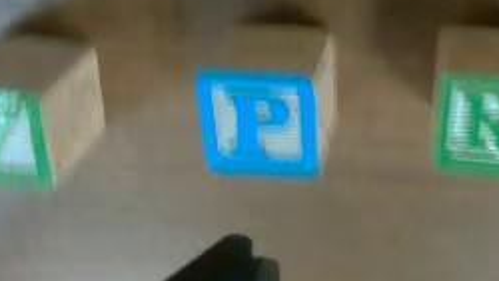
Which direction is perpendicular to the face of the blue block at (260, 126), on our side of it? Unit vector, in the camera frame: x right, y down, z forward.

[-0.23, 0.54, -0.81]

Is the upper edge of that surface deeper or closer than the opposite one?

closer

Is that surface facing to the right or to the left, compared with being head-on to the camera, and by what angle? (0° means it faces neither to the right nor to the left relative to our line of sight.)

to the left by 15 degrees

